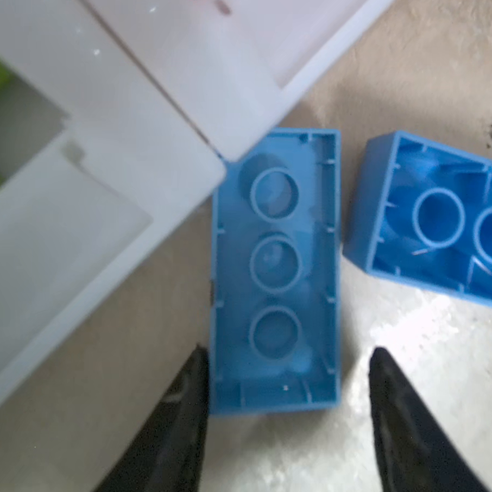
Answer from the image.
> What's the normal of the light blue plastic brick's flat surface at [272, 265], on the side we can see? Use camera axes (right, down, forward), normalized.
[0.03, 0.17, -0.98]
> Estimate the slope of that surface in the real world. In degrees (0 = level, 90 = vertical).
0 degrees
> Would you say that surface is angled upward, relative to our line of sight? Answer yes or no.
no
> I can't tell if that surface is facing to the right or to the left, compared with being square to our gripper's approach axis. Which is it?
right
